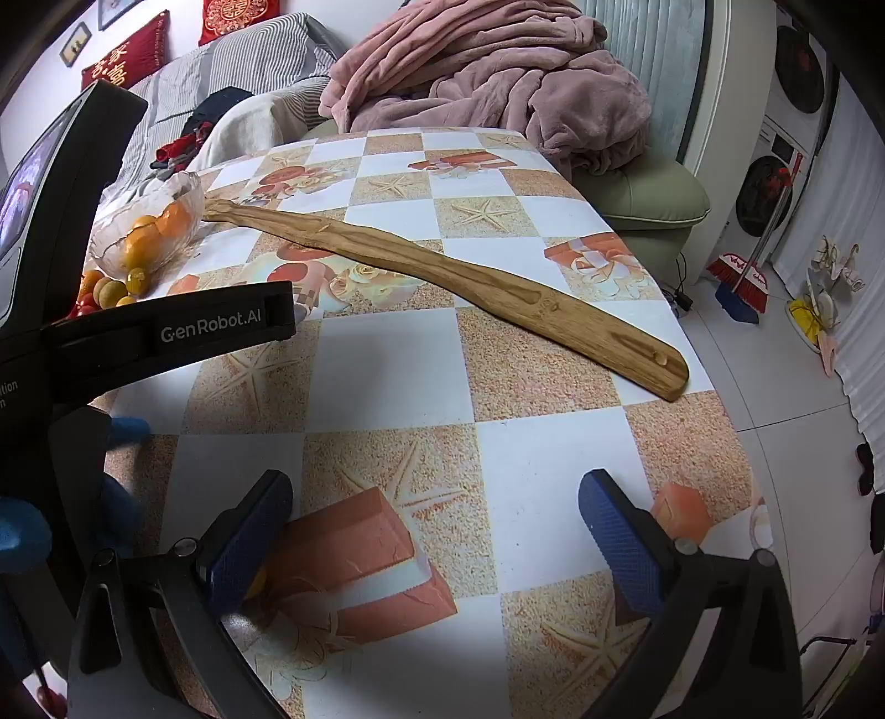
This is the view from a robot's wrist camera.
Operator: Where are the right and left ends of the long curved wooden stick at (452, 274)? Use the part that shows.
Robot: (686, 382) and (205, 206)
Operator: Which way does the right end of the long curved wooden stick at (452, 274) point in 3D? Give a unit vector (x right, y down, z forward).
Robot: x=0.85, y=0.41, z=-0.32
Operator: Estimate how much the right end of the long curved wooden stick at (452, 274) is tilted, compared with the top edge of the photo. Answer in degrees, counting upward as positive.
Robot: -20
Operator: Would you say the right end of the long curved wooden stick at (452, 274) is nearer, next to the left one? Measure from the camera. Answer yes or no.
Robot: yes
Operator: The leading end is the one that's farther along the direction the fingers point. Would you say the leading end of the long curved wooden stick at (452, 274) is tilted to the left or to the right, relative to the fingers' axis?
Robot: to the left
